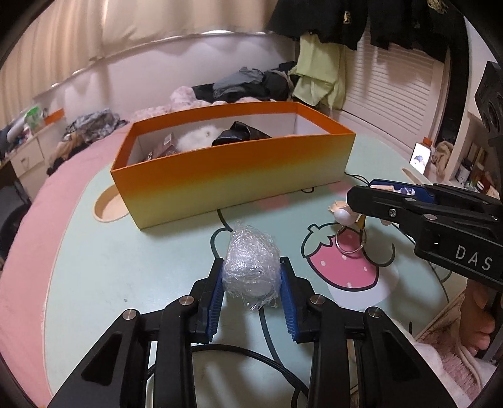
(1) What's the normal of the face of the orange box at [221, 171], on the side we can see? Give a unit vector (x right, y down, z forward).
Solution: [0.35, 0.67, -0.65]
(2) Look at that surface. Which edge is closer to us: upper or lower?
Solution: upper
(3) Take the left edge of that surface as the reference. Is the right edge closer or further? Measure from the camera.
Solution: further
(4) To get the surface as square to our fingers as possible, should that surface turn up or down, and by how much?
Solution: turn it up by 33°
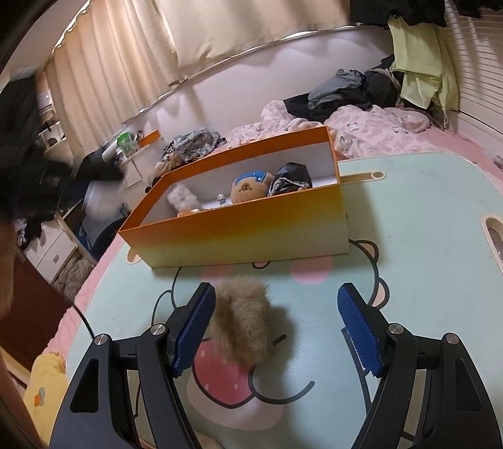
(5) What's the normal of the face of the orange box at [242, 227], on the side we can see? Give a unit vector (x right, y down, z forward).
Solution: [-0.22, 0.67, -0.70]
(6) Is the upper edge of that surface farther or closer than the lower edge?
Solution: closer
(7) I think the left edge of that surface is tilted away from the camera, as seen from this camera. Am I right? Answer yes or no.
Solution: yes
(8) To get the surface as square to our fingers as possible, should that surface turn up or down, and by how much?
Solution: turn it up by 30°
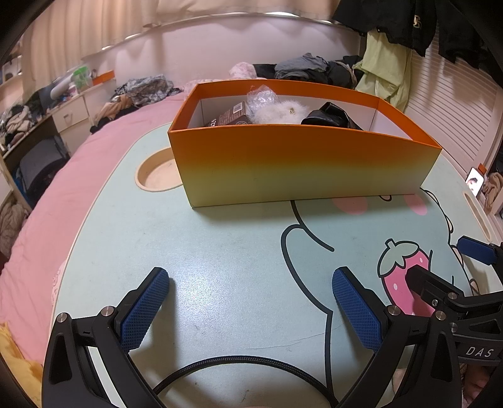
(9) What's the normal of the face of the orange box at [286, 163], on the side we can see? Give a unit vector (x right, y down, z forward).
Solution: [0.09, 0.77, -0.63]
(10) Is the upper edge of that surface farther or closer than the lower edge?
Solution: closer
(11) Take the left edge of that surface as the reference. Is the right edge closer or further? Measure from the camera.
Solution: further
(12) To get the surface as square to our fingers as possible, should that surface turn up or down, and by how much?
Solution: turn it up by 38°
